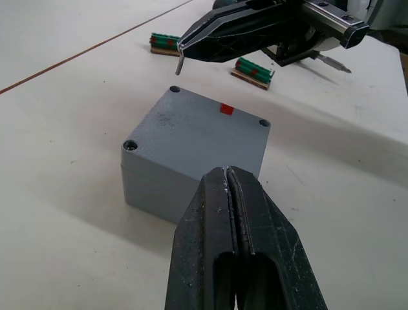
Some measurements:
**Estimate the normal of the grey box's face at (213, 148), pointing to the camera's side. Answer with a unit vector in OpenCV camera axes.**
[0.13, -0.66, -0.74]

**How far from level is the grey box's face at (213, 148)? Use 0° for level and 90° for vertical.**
5 degrees

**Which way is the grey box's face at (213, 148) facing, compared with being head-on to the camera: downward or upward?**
up

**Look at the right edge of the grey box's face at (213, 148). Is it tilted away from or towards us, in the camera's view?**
away

